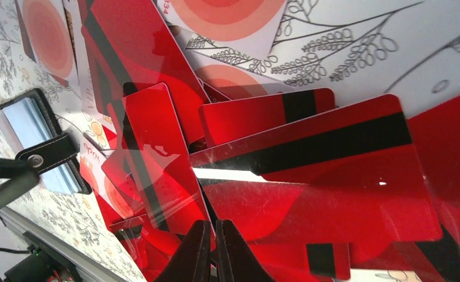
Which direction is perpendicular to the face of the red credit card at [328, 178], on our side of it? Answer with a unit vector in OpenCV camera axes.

x=-0.40, y=0.39, z=-0.83

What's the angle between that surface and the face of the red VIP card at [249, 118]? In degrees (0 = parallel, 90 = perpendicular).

7°

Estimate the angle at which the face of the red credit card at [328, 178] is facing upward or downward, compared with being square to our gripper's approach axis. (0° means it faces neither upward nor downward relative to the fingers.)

1° downward

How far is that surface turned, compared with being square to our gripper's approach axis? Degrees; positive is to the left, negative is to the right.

26

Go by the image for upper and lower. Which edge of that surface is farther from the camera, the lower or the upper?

the lower edge

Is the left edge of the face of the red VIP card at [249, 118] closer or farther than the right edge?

farther

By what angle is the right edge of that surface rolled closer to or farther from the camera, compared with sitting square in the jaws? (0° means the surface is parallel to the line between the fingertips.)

30° closer to the camera

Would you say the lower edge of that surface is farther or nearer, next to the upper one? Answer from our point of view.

farther

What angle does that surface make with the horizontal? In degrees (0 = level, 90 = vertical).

8°

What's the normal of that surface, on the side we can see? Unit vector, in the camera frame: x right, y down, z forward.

x=-0.47, y=0.30, z=-0.83

